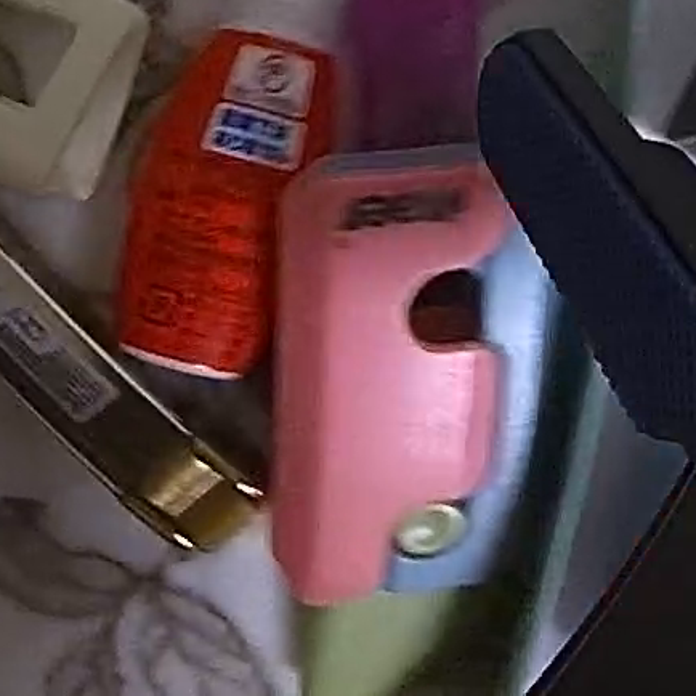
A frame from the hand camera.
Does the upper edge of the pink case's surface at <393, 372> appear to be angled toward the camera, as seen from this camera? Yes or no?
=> Yes
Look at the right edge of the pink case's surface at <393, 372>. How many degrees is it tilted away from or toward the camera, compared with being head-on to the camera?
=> 7° away
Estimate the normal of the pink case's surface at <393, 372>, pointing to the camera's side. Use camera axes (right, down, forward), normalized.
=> [0.07, 0.36, -0.93]
